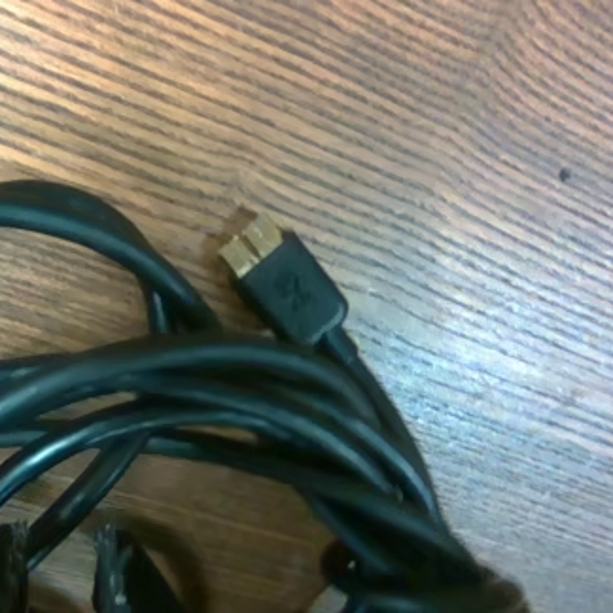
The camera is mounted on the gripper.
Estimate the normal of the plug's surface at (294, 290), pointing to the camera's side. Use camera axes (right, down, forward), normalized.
[0.26, 0.07, -0.96]

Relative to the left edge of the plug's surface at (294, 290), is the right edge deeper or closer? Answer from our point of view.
Deeper.

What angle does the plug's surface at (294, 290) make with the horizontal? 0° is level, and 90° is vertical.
17 degrees.

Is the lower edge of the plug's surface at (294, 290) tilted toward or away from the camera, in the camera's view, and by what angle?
2 degrees away from the camera.

